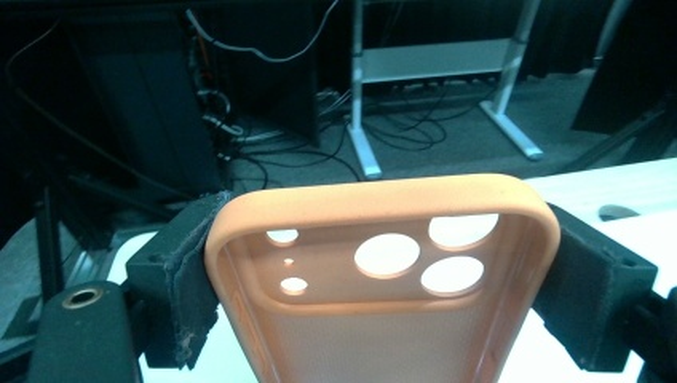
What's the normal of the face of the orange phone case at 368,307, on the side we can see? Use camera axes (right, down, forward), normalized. (-0.01, 0.54, -0.84)
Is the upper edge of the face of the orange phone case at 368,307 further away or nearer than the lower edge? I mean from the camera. Nearer.
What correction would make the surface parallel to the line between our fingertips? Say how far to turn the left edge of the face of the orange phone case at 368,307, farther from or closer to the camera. 0 deg.
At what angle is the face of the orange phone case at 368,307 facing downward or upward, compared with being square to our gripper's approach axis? 15 deg down.
